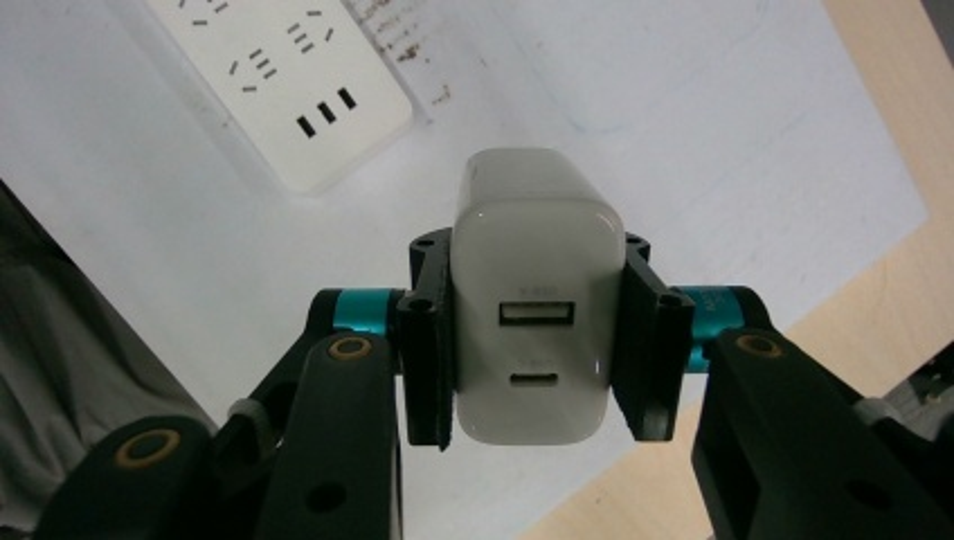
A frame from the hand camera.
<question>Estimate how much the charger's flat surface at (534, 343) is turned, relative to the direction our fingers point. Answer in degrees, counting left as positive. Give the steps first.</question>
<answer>Normal (right, down, forward): (0.01, 0.31, -0.95)
Fingers: (-0.01, -0.31, 0.95)
Result: -1</answer>
